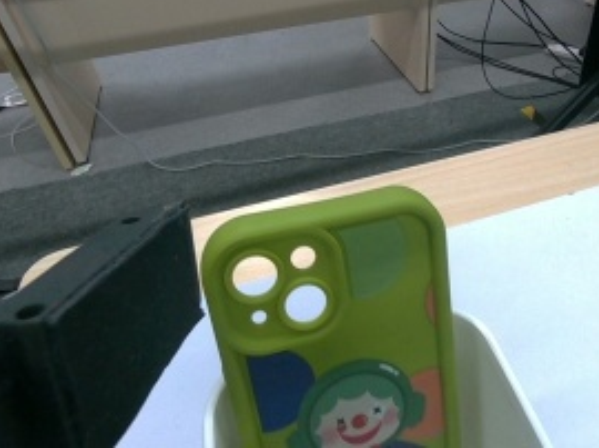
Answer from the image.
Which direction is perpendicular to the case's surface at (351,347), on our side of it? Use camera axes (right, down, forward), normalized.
(0.15, 0.35, -0.93)
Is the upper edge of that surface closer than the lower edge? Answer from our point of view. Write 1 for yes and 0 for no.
1
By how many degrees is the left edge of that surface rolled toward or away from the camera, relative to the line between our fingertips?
toward the camera by 18 degrees
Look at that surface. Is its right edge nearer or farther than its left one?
farther
